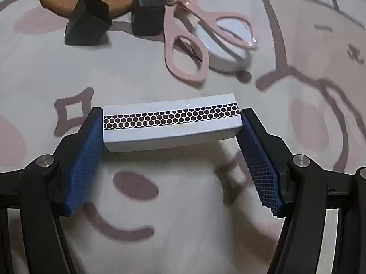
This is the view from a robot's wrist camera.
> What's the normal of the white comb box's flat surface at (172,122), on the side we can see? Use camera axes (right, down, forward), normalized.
x=0.07, y=-0.33, z=-0.94
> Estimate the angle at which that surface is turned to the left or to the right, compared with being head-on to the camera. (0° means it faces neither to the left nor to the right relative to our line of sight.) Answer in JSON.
{"direction": "right", "degrees": 2}
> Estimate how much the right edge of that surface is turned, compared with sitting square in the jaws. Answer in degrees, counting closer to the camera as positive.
-2
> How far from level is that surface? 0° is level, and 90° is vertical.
12°.
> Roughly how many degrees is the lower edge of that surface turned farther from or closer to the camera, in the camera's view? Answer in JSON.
{"direction": "closer", "degrees": 23}
